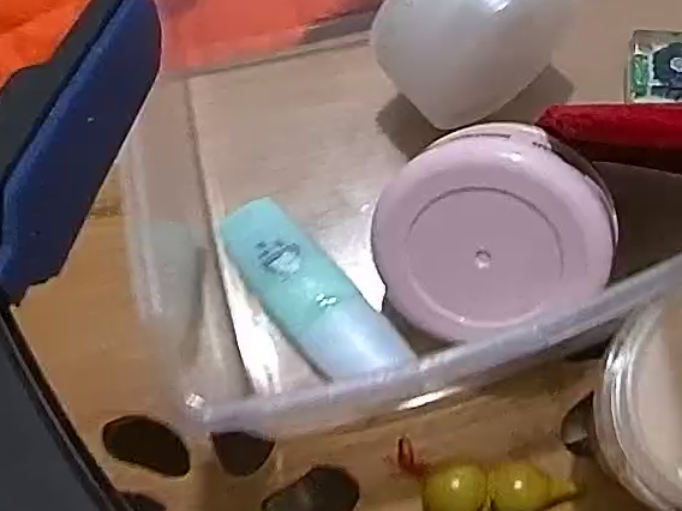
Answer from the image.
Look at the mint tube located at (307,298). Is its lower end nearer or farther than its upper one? Nearer
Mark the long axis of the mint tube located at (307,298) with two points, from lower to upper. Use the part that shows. (384,382) and (235,209)
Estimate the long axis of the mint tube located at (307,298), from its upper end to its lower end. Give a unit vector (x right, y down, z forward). x=0.60, y=0.73, z=-0.32
